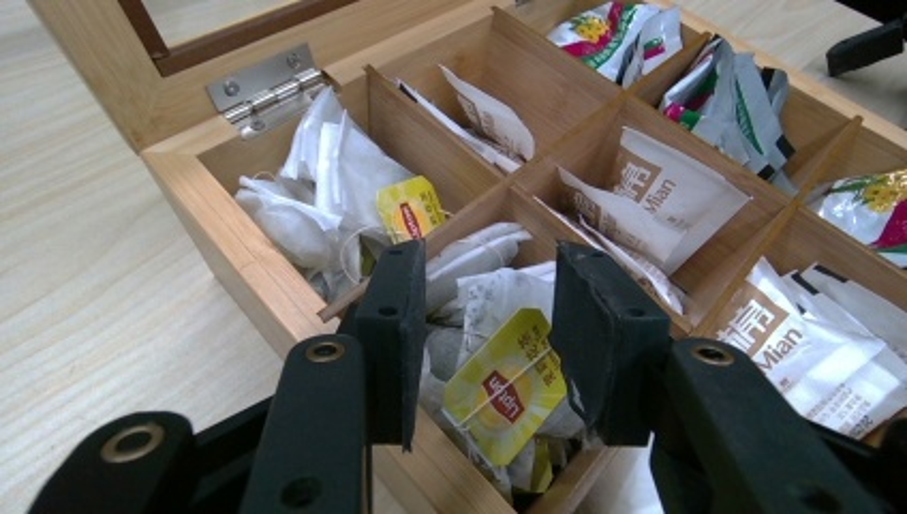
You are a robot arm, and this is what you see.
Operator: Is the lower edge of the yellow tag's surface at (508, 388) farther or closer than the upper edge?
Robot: Farther.
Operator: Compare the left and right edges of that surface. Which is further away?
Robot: Right.
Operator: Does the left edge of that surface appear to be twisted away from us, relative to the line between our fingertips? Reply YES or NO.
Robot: NO
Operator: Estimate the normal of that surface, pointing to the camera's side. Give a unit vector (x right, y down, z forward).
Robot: [0.48, 0.08, -0.87]
